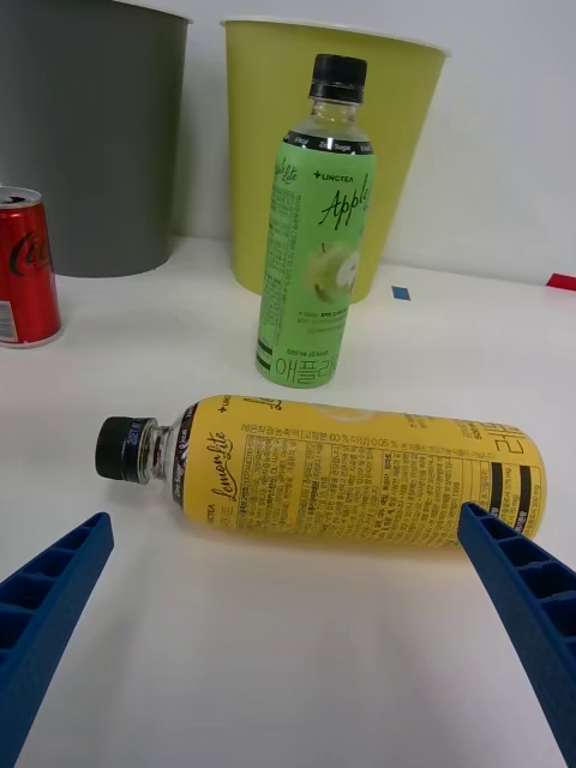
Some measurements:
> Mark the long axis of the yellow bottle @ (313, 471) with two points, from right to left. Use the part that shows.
(544, 484) and (95, 457)
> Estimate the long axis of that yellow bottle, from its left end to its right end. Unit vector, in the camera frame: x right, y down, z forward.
[1.00, 0.06, 0.01]
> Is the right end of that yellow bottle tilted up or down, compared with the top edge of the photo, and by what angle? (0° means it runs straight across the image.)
Down by 3 deg.
